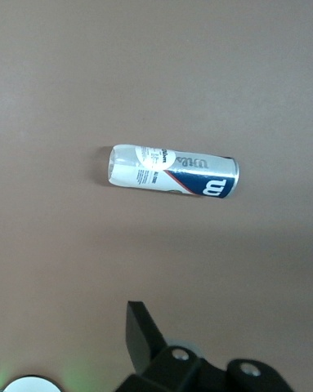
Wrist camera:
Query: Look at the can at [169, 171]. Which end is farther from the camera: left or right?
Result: Right.
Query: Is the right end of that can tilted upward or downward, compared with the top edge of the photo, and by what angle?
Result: 8° down.
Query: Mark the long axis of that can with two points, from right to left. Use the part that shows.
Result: [237, 180] and [108, 163]
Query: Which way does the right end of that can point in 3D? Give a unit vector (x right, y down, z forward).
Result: (0.95, 0.13, 0.28)
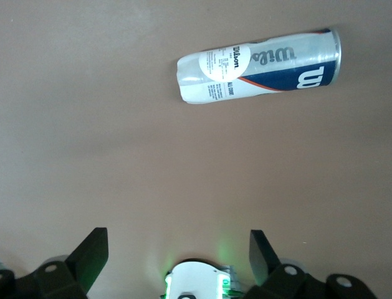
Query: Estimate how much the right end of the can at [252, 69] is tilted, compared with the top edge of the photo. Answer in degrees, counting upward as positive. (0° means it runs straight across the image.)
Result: 11
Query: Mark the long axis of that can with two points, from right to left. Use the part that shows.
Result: [341, 53] and [178, 84]
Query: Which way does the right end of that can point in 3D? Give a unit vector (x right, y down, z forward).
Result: (0.97, -0.13, -0.20)
